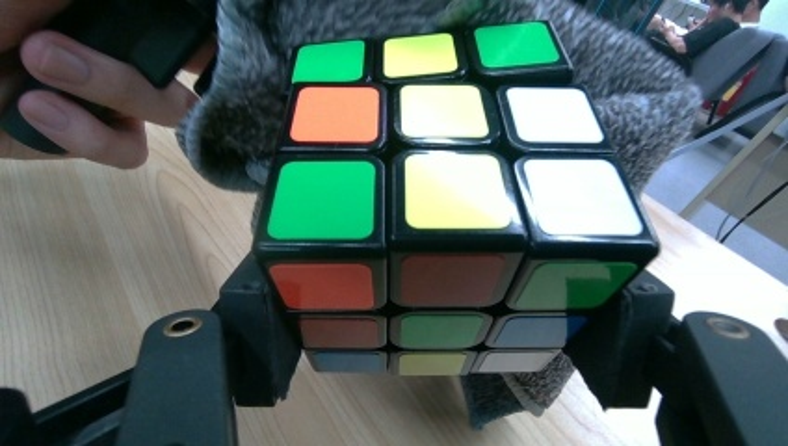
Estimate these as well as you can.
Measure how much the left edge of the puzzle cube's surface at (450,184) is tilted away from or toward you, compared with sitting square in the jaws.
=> 0 degrees
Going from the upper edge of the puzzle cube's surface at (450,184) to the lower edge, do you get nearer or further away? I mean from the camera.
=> nearer
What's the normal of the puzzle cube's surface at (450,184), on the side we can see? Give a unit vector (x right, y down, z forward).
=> x=0.00, y=-0.52, z=-0.85
